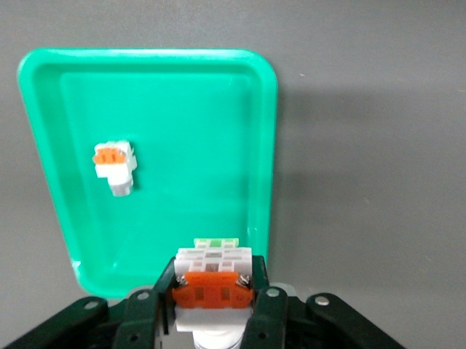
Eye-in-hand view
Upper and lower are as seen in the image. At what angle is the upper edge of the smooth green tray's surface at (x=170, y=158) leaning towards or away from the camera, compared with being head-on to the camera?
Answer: Towards by 21 degrees
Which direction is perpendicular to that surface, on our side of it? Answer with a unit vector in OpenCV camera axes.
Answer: [-0.06, 0.40, -0.92]
